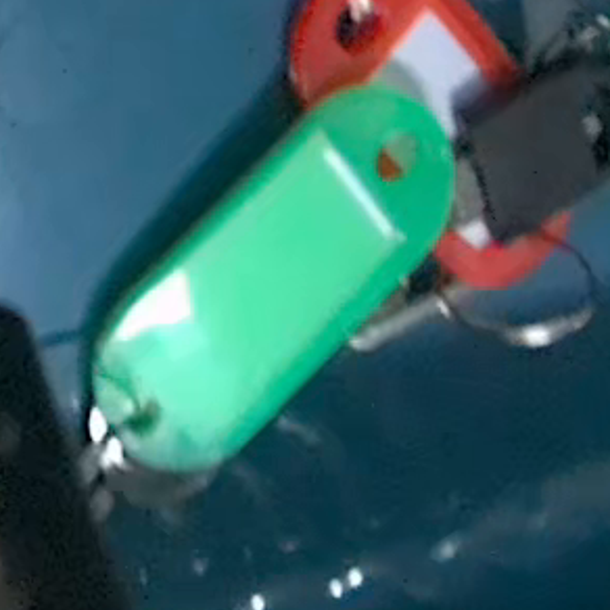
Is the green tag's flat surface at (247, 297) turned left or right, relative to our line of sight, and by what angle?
right by 23 degrees
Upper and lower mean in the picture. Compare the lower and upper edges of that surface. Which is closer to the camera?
upper
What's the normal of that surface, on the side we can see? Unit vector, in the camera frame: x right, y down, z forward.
[0.39, 0.44, -0.81]
